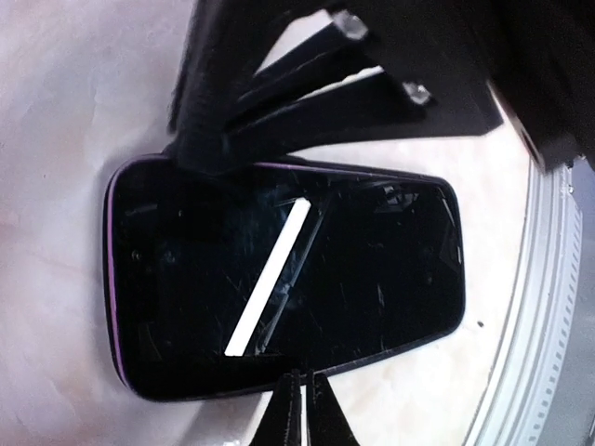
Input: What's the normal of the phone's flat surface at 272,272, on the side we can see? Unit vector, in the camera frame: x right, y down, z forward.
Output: x=0.47, y=-0.11, z=-0.88
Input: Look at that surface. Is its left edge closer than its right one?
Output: Yes
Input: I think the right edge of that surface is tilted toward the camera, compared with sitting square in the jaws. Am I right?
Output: No
